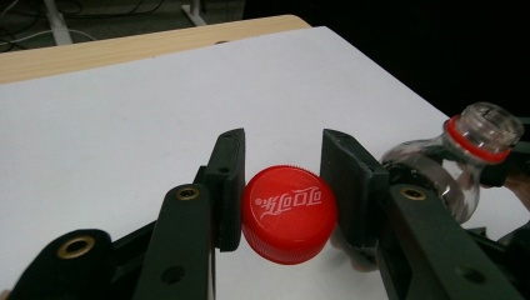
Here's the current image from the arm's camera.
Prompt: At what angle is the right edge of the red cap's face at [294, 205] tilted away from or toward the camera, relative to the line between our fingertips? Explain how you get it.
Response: Normal (right, down, forward): x=0.06, y=-0.61, z=-0.79
Line between the fingertips: x=1.00, y=0.01, z=0.00
Result: away by 3°

